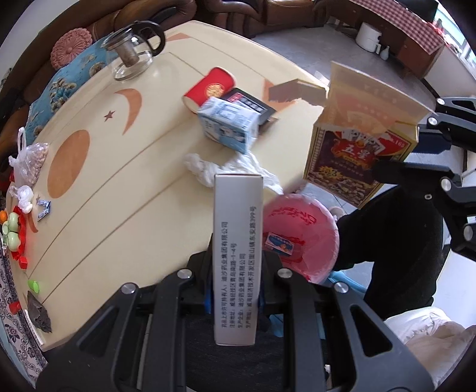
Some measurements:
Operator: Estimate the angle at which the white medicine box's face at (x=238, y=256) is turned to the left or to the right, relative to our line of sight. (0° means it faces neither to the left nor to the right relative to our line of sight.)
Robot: 1 deg right
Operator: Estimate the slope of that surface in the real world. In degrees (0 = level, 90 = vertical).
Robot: 15 deg
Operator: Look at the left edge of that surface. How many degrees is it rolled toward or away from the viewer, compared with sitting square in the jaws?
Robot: 1 deg away
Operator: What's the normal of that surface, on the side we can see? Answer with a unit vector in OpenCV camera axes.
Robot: (0.01, -0.03, -1.00)
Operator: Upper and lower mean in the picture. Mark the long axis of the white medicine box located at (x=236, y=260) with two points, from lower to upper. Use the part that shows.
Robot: (x=235, y=346) and (x=237, y=173)
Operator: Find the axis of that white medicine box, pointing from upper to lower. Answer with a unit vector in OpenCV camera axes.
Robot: (-0.01, 1.00, -0.03)
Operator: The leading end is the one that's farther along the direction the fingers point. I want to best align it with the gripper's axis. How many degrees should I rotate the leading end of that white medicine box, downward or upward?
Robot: turn it 72 deg down
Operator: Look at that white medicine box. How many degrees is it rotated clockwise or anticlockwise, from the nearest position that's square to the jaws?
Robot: 0 deg
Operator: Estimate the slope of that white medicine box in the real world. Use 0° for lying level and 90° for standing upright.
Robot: 14 deg
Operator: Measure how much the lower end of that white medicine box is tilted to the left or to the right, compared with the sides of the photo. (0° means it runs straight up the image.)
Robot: 1 deg left
